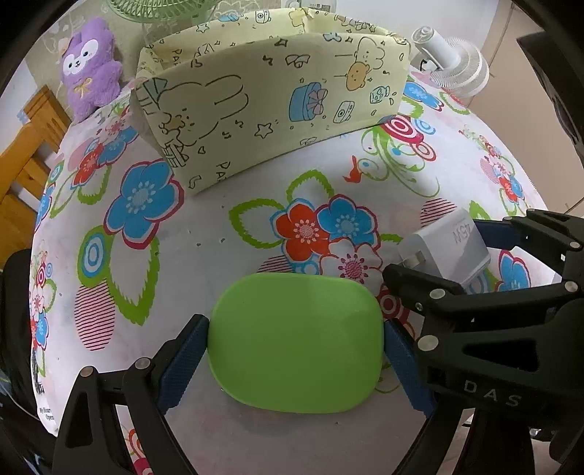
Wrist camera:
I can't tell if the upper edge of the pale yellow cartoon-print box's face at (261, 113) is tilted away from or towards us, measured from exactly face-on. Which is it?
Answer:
Towards.
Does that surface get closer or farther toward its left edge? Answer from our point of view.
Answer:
Closer.
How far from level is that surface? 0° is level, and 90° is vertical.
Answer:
90 deg.
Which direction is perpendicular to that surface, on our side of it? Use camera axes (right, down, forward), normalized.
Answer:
x=0.48, y=0.80, z=-0.36
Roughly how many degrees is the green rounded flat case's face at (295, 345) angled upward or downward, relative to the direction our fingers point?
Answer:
Up by 35 deg.
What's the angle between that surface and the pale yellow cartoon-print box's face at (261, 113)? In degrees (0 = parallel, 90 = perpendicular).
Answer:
90 deg.
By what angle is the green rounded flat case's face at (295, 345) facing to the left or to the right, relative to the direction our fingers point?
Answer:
Left by 1 deg.
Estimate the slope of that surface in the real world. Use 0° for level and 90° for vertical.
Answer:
1 deg.
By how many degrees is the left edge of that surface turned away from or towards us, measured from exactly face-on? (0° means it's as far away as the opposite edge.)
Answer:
Towards by 1 deg.
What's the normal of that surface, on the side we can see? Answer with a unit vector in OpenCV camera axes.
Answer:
x=0.00, y=-0.41, z=-0.91
